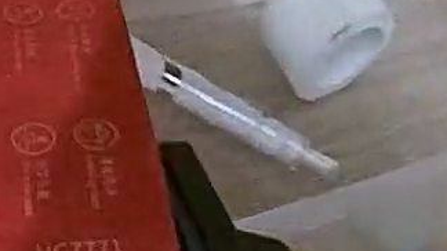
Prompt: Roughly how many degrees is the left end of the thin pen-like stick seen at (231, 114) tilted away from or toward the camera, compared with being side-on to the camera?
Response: 7 degrees toward

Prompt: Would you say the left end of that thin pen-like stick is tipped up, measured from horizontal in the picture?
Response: yes

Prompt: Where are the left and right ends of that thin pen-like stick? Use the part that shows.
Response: (125, 53) and (337, 175)

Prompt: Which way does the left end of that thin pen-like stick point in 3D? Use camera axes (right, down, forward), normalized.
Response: (-0.86, -0.50, -0.11)

